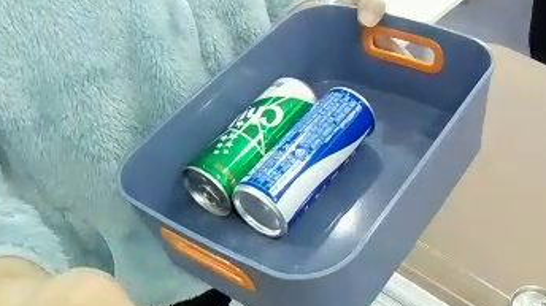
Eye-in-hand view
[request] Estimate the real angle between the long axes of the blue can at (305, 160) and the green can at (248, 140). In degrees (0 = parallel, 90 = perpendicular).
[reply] 2 degrees
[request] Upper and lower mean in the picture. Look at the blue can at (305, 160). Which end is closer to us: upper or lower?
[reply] The lower end
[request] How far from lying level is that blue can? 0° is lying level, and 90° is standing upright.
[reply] 3 degrees
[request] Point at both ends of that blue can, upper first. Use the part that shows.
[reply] (363, 97) and (247, 223)
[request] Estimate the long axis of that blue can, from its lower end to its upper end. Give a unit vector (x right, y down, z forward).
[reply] x=0.61, y=-0.64, z=0.47
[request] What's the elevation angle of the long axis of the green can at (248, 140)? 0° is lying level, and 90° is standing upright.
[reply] 3 degrees
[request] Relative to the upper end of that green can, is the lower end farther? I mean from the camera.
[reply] No
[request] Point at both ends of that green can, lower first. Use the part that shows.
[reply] (194, 199) and (304, 82)
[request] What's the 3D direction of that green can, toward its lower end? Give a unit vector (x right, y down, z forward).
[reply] x=-0.58, y=0.65, z=-0.49
